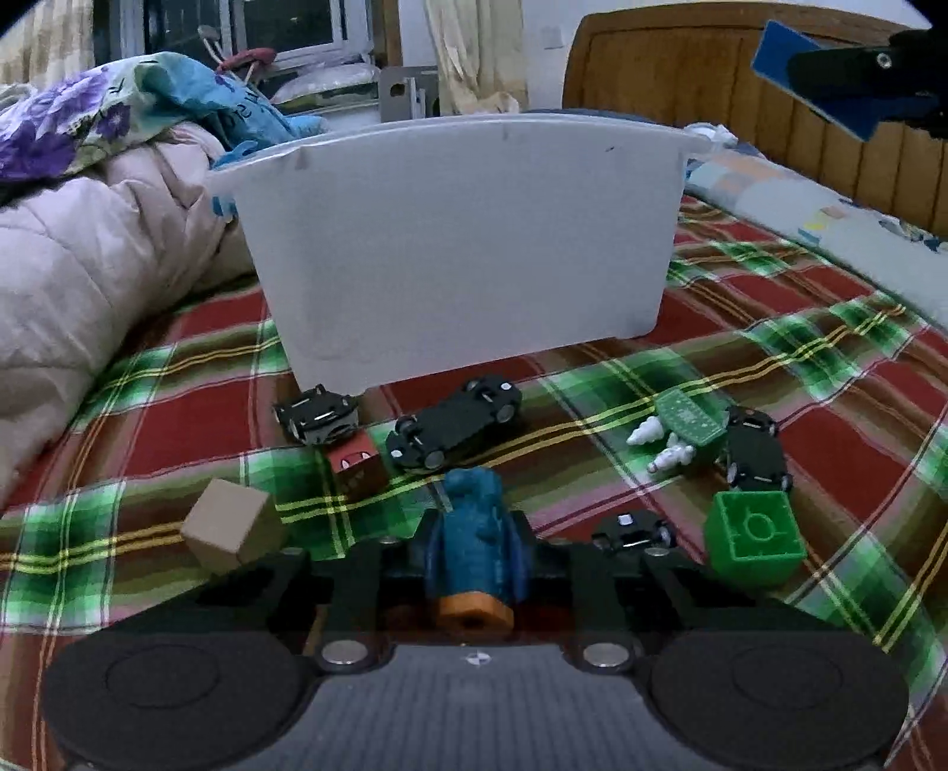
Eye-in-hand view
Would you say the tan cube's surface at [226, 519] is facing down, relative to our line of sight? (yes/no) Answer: no
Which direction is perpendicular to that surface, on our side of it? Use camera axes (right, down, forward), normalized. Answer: [0.03, -0.79, -0.61]
